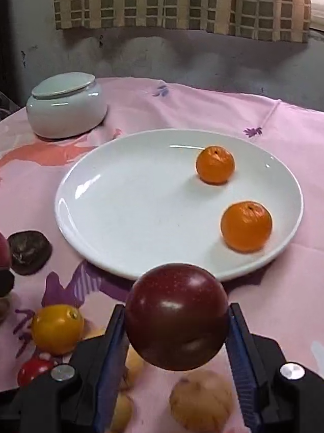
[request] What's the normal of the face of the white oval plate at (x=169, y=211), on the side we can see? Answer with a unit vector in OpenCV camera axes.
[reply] x=-0.05, y=-0.74, z=-0.68
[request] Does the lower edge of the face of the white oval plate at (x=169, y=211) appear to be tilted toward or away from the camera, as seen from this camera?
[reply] toward
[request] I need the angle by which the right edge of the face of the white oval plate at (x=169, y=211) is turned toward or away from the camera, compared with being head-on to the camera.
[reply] 3° toward
